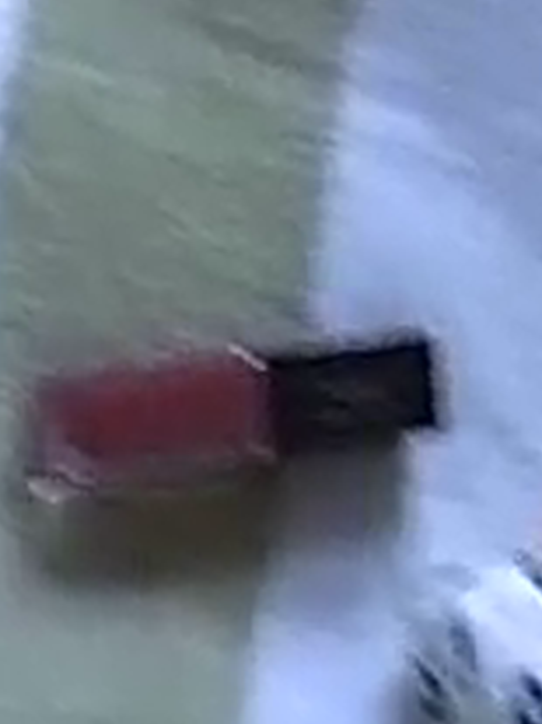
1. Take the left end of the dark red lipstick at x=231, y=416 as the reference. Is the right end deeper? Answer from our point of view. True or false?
True
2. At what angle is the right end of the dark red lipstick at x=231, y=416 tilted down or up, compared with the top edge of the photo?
Up by 9 degrees
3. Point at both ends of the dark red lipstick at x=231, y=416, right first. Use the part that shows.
x=442, y=381 and x=19, y=449
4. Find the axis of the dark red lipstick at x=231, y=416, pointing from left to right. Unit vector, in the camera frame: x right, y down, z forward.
[0.94, -0.13, 0.31]
